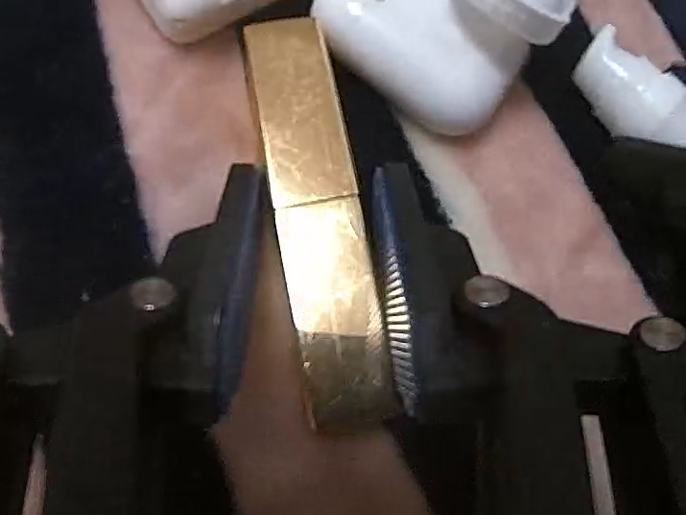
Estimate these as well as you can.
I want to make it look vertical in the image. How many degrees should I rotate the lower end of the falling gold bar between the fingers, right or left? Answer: turn it 11 degrees left
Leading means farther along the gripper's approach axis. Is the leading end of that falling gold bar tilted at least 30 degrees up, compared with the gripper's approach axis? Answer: yes
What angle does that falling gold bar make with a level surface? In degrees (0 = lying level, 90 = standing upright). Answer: 3 degrees
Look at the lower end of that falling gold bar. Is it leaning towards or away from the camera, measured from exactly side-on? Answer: towards the camera
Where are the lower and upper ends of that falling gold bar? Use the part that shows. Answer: <361, 428> and <280, 20>
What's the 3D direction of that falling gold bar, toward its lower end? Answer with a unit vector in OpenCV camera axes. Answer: [0.20, 0.97, -0.13]
